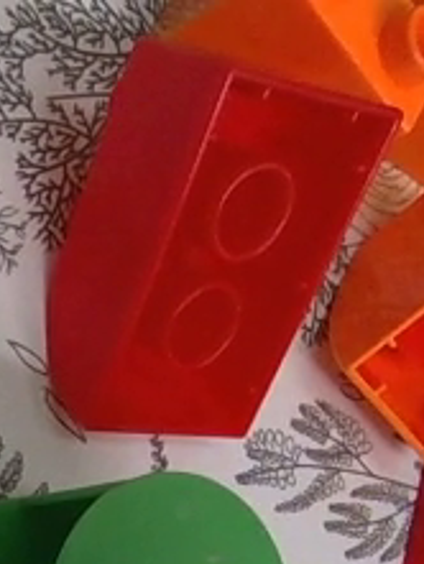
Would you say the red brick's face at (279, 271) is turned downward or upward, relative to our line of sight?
down
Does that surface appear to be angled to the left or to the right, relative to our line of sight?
right
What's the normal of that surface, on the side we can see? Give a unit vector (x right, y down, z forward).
x=0.60, y=0.34, z=-0.72
